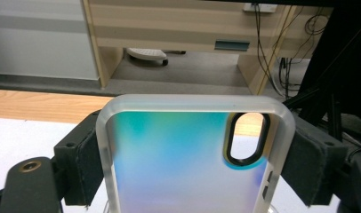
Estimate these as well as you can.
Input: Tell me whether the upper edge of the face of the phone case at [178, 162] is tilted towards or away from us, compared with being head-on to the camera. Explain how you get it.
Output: Normal (right, down, forward): x=0.07, y=0.43, z=-0.90
Result: towards
